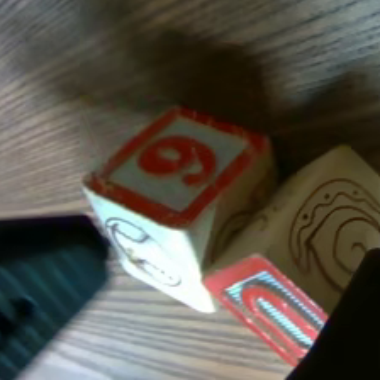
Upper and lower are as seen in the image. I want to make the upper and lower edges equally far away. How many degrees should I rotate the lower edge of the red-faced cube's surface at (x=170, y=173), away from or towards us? Turn it 42 deg away from us.
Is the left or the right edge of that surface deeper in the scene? The left edge.
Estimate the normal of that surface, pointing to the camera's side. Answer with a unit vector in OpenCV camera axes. x=-0.27, y=-0.62, z=-0.74
